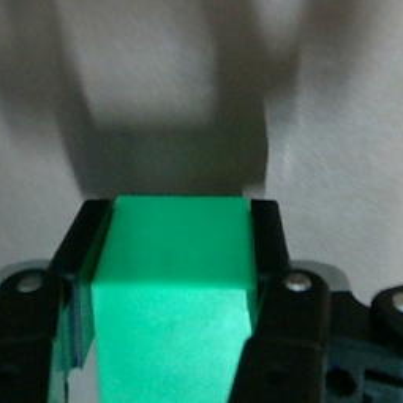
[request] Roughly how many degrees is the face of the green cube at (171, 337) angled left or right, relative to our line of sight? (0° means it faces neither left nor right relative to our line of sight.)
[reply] left by 7 degrees
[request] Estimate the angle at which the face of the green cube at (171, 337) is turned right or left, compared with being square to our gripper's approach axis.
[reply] left by 2 degrees
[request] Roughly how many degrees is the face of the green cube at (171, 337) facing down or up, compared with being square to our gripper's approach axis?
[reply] down by 7 degrees
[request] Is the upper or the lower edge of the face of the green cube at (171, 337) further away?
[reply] the lower edge
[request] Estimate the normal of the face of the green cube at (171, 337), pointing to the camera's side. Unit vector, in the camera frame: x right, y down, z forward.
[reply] (-0.06, 0.47, -0.88)
